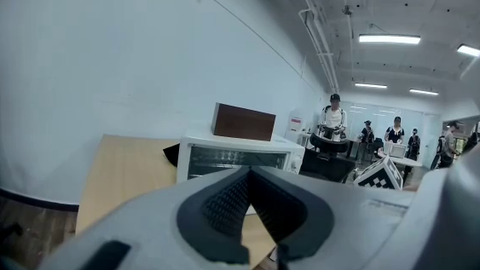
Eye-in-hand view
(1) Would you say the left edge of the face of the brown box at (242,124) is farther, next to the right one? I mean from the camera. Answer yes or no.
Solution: no
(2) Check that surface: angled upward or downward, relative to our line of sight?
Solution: down
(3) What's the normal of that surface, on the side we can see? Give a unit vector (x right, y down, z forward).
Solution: [0.29, 0.25, -0.93]
